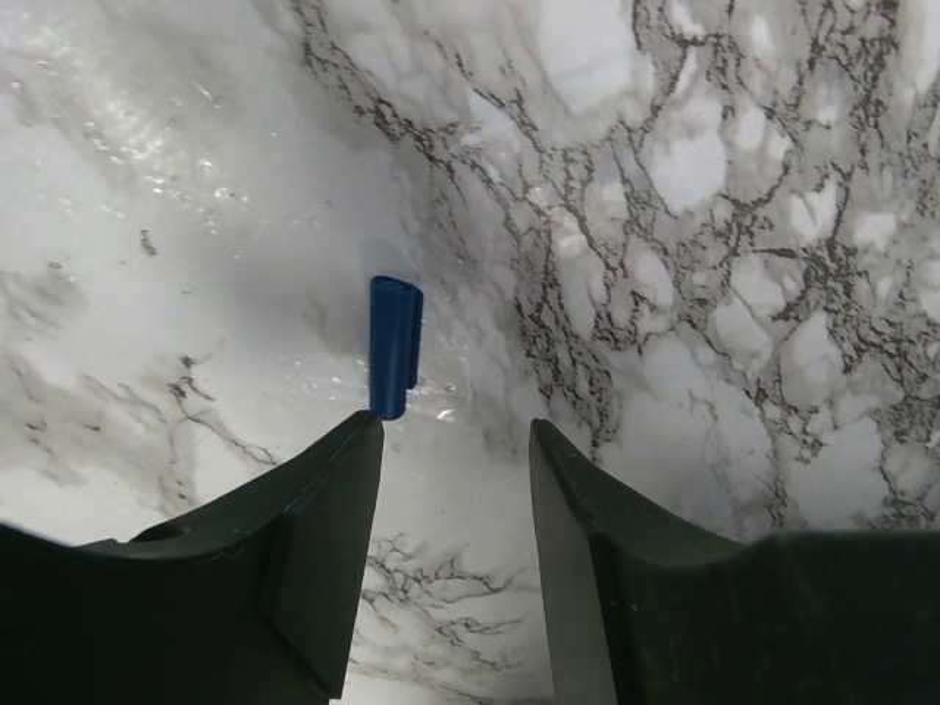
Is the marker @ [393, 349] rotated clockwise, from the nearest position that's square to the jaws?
Yes
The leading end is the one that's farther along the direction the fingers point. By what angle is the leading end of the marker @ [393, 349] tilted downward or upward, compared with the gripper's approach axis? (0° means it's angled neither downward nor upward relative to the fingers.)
72° upward
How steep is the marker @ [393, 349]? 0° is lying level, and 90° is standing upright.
2°
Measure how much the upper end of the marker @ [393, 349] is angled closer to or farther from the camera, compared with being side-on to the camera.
32° closer to the camera
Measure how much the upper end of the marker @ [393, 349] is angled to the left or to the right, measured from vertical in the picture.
4° to the right
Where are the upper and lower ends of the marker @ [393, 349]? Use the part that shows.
[399, 277] and [388, 420]
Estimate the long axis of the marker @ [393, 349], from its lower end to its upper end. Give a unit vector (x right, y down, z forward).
x=0.13, y=-0.85, z=-0.51
